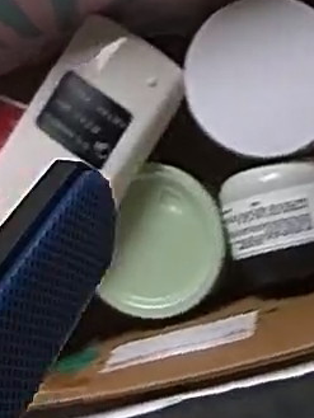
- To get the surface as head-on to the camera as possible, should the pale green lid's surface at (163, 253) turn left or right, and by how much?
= Turn it right by 19°
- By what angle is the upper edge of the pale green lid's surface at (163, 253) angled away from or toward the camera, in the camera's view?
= Away from the camera by 2°
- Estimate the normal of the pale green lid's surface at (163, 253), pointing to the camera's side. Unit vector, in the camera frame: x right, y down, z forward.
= [-0.33, -0.09, -0.94]
